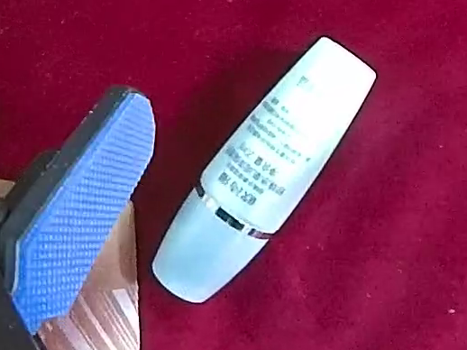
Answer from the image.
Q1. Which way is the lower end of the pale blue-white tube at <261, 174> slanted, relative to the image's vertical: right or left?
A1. Left

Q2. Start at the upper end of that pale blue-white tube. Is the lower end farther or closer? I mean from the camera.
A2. Farther

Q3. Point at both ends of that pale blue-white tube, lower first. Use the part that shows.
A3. <172, 294> and <349, 51>

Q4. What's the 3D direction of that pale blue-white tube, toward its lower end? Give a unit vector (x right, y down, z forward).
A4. (-0.57, 0.79, 0.21)

